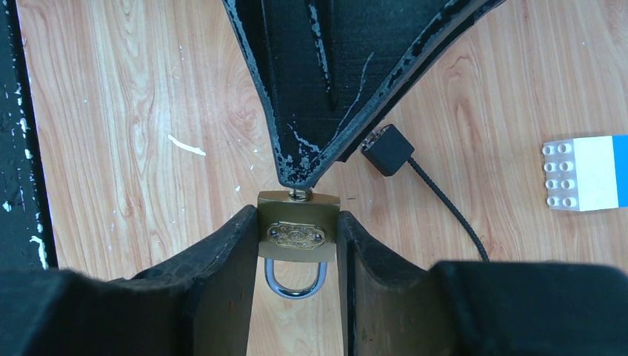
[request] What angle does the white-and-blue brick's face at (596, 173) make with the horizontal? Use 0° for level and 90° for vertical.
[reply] 1 degree
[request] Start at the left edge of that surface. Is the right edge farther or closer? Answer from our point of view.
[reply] Farther
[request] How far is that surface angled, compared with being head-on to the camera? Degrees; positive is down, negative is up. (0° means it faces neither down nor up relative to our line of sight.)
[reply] -3
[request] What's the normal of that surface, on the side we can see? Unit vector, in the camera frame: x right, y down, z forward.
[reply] (0.12, -0.02, -0.99)
